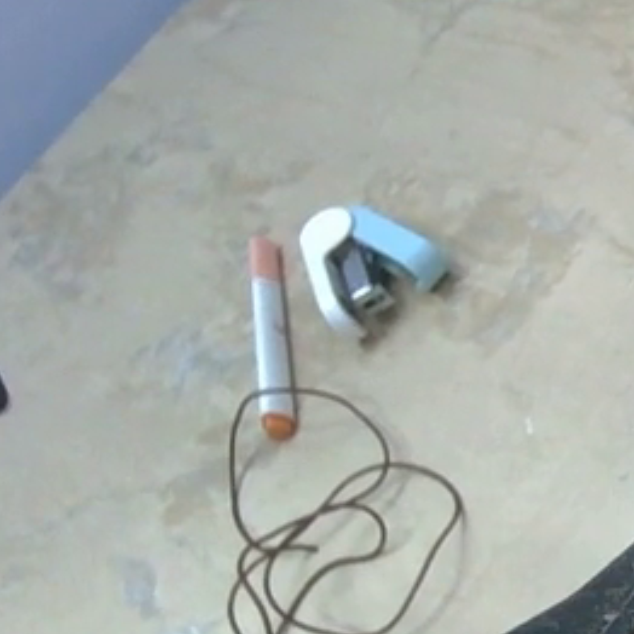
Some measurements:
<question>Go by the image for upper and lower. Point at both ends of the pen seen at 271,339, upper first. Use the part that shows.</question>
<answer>263,238 and 279,439</answer>
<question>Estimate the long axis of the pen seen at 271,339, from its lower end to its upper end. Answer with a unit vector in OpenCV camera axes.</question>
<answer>(-0.06, -0.69, 0.72)</answer>
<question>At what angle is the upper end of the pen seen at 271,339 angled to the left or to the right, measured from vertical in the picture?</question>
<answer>5 degrees left.</answer>
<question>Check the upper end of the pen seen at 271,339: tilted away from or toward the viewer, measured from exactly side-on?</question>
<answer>Away.</answer>
